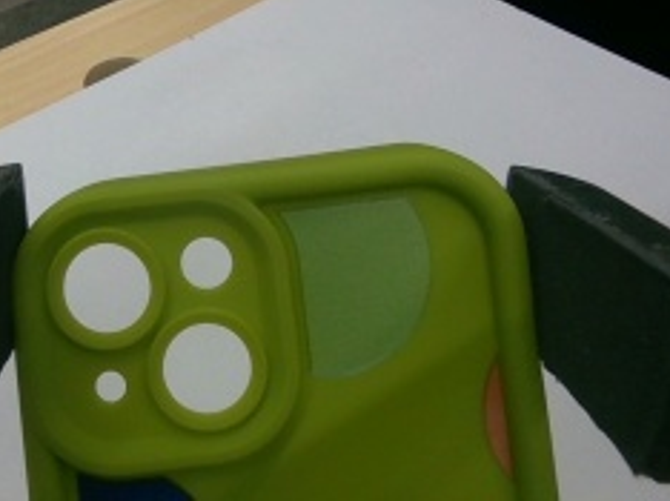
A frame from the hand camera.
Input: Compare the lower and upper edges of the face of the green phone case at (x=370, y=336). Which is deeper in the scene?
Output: The lower edge
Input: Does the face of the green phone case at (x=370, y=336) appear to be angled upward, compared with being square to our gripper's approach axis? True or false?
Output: True
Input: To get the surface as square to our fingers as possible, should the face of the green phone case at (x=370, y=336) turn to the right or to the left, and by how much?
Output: Turn it 2 degrees to the right
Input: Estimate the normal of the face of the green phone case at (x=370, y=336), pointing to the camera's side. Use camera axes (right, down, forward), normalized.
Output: (0.16, 0.11, -0.98)
